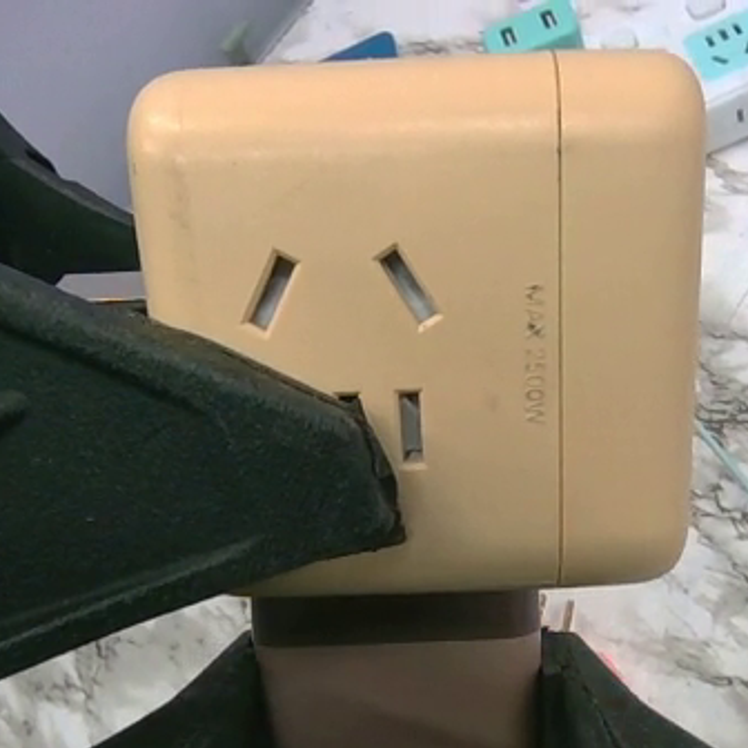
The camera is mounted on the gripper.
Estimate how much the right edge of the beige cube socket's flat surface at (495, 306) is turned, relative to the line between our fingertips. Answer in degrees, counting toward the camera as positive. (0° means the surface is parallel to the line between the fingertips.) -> 0
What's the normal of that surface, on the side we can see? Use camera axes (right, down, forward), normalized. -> (-0.09, 0.10, -0.99)
